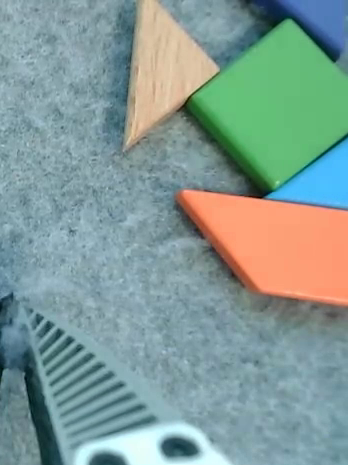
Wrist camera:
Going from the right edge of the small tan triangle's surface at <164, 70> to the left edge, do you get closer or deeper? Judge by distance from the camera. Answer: closer
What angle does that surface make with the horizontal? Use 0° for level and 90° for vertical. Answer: 1 deg
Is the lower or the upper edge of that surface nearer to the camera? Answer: the lower edge
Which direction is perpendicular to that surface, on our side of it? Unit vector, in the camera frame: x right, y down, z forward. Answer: (0.21, -0.13, -0.97)
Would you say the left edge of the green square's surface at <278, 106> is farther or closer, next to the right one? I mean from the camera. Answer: closer
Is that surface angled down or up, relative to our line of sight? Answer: up
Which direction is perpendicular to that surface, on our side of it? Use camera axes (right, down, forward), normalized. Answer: (0.18, -0.10, -0.98)
